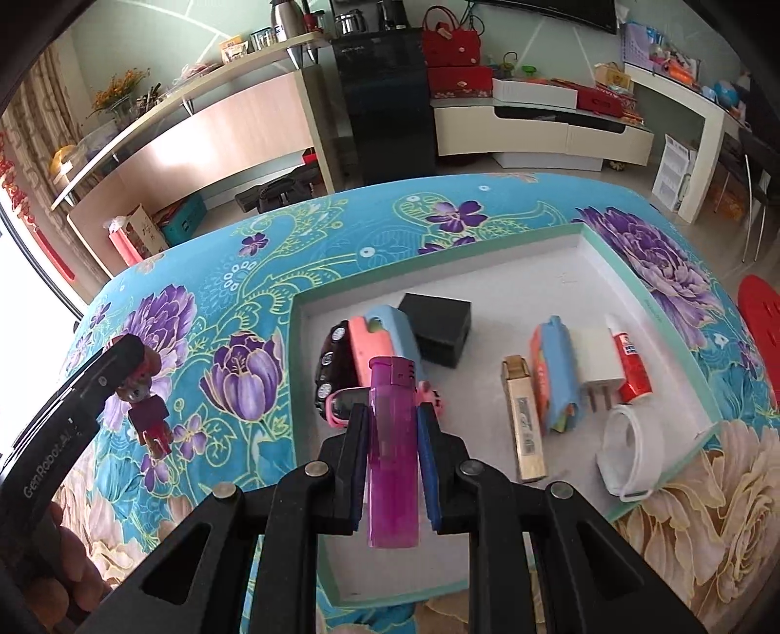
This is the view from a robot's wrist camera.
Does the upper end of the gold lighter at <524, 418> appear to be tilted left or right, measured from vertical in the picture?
Left.
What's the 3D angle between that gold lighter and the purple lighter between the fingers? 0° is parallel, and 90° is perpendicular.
11 deg.
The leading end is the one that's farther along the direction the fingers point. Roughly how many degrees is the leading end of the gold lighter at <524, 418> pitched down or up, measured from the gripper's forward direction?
Up by 40 deg.
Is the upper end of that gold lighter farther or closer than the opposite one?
Farther.
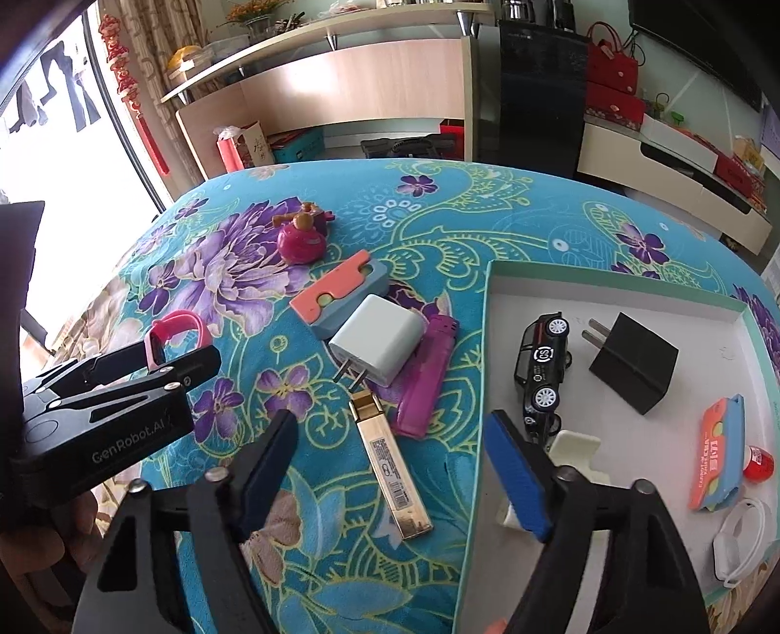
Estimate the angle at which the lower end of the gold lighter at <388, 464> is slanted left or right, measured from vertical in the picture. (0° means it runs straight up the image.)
Right by 21 deg.
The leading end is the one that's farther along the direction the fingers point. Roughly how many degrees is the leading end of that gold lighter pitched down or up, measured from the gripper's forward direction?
Up by 34 deg.
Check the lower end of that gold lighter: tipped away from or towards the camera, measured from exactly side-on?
Towards.
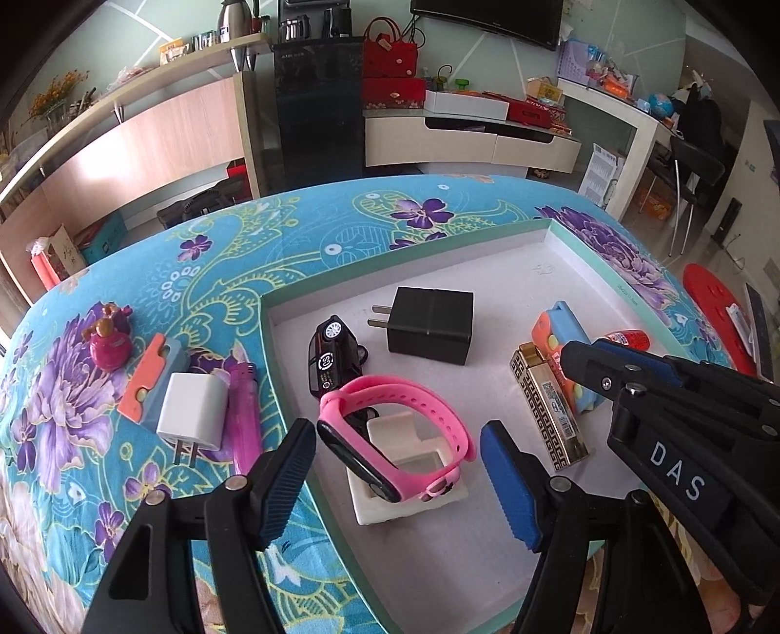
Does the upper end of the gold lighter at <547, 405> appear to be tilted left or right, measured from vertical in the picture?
Left.
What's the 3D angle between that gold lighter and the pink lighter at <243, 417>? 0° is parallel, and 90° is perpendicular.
3 deg.
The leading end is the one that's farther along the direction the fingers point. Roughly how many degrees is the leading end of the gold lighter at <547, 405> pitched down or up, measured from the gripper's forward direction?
Up by 39 deg.
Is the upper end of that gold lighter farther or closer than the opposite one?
Farther.
